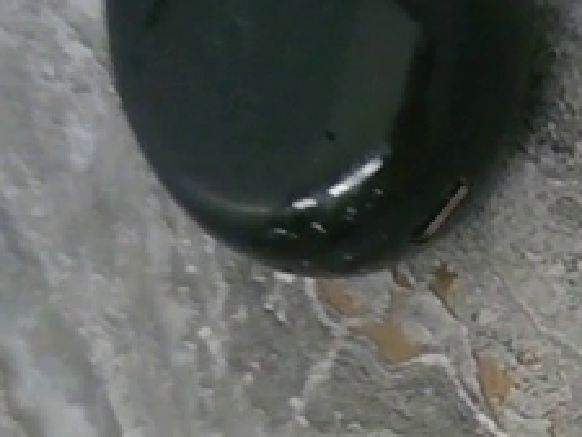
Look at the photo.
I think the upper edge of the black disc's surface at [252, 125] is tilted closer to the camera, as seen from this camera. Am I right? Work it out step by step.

Normal (right, down, forward): x=-0.71, y=-0.08, z=-0.70
Result: nope

